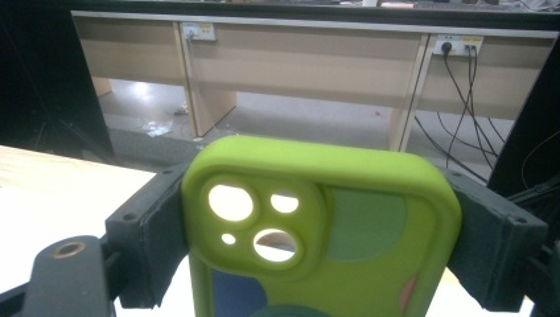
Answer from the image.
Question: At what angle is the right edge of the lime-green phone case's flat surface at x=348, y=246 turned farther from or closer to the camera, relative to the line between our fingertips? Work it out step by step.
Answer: Normal (right, down, forward): (-0.10, 0.33, -0.94)
Line between the fingertips: (1.00, 0.01, 0.01)
Result: closer to the camera by 6 degrees

